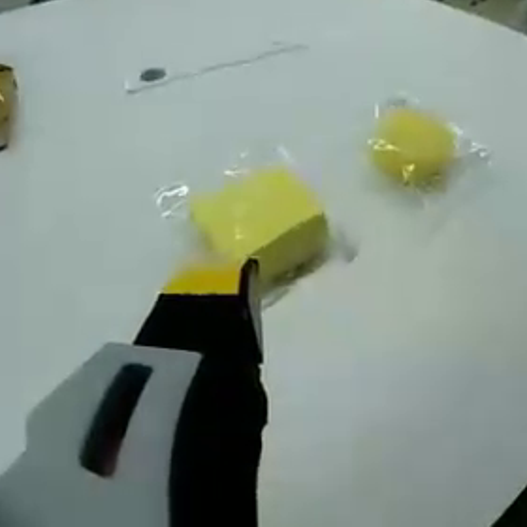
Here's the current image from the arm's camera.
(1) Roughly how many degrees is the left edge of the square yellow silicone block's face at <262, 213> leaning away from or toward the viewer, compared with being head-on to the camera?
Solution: 8° away
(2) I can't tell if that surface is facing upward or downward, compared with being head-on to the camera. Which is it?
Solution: up
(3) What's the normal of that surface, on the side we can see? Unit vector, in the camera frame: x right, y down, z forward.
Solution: (-0.11, -0.59, -0.80)
